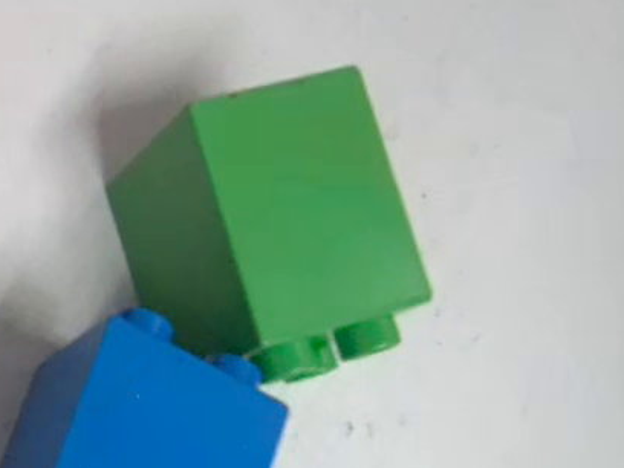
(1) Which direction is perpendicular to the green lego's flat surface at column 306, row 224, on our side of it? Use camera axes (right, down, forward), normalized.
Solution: [0.52, -0.31, -0.79]
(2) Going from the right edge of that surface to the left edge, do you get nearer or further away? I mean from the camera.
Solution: nearer
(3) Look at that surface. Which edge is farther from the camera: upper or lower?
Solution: upper
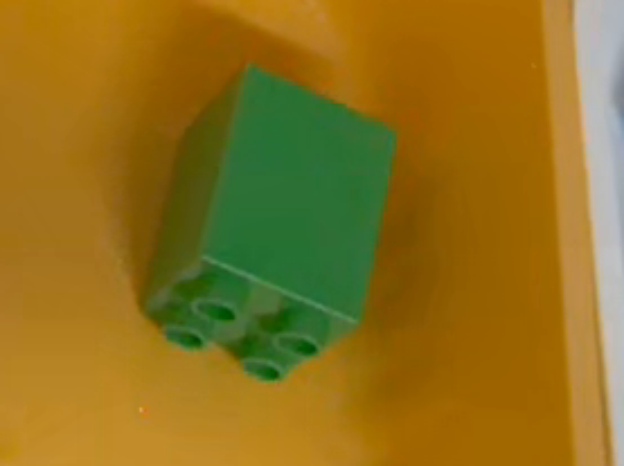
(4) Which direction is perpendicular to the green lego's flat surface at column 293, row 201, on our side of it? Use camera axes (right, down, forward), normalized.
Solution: [0.40, -0.34, -0.85]
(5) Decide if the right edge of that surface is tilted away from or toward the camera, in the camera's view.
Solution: away
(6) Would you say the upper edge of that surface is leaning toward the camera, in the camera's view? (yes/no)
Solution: no
